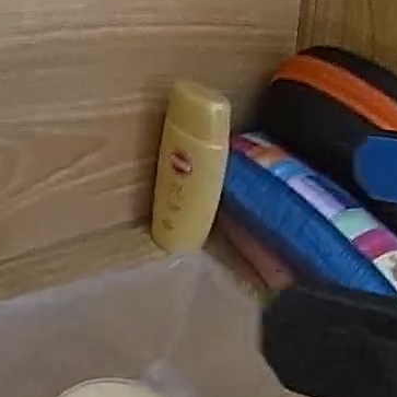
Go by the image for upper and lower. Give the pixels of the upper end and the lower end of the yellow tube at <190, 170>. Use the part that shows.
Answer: <201, 84> and <173, 255>
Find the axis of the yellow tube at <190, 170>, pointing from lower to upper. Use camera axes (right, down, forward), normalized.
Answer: x=0.22, y=-0.88, z=-0.42
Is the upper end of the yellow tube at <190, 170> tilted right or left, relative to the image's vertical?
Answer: right
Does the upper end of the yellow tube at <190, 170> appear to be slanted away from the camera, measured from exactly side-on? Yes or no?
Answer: no
